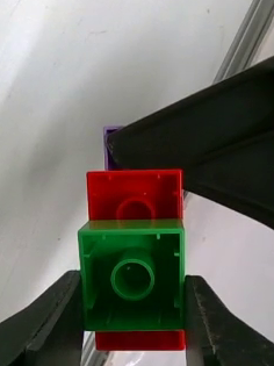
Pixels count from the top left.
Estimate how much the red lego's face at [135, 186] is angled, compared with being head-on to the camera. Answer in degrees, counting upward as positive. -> -1
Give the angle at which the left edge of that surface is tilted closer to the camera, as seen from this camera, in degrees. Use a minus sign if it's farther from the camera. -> -3
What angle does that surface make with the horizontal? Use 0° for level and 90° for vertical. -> 48°
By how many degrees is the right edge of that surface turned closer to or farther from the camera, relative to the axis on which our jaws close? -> 0°
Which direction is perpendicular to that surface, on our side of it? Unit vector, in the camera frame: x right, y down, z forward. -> x=-0.04, y=0.01, z=-1.00
